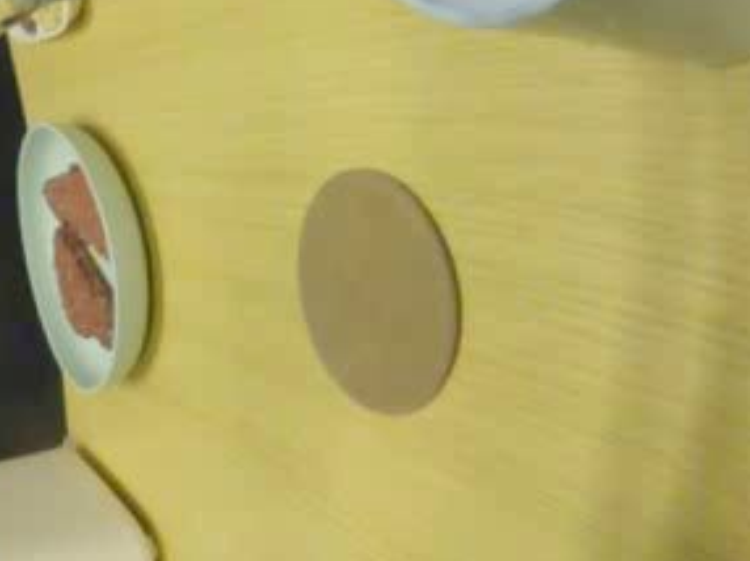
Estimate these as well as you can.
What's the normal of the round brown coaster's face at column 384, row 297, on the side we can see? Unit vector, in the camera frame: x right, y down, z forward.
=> [-0.82, 0.06, -0.57]
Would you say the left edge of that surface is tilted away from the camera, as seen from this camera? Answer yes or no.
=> yes
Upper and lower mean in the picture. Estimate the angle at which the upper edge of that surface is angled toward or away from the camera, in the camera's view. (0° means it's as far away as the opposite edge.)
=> toward the camera by 6 degrees
